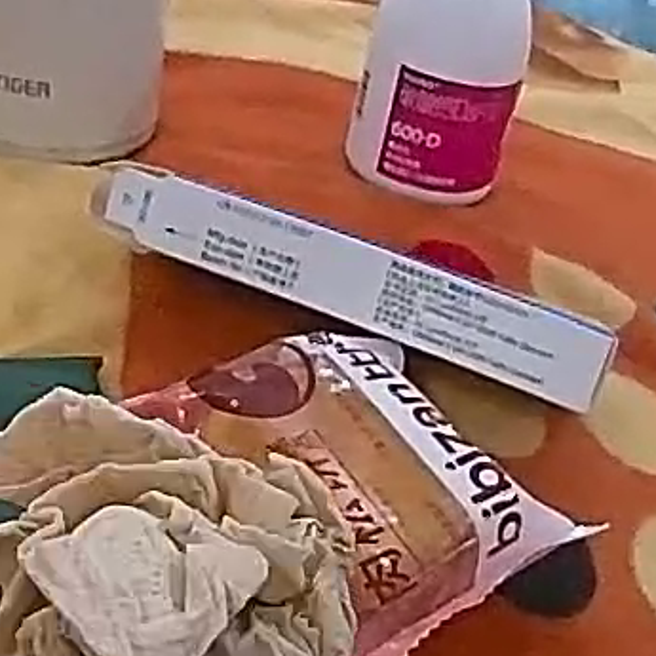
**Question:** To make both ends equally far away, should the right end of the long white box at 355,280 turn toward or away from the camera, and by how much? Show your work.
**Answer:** Ends: right 604,378; left 102,190
Axis, left to right (right, down, forward): x=0.93, y=0.35, z=-0.10
Result: turn it 5 degrees away from the camera

